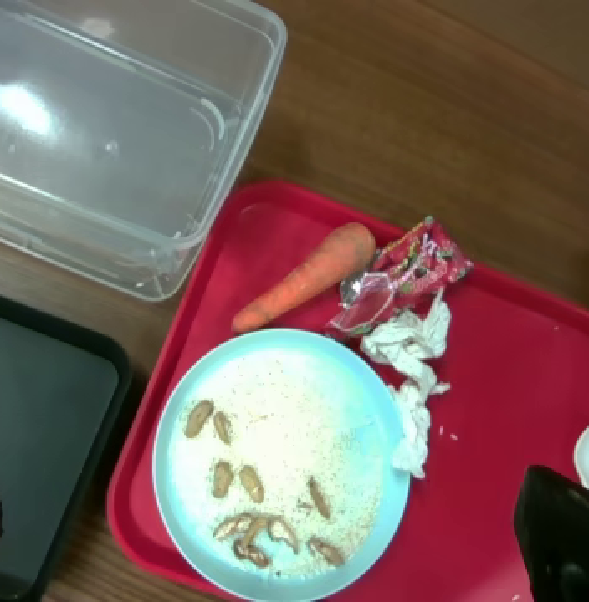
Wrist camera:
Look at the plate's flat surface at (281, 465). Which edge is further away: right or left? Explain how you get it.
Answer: Normal (right, down, forward): (0.26, -0.24, -0.93)
Result: Right.
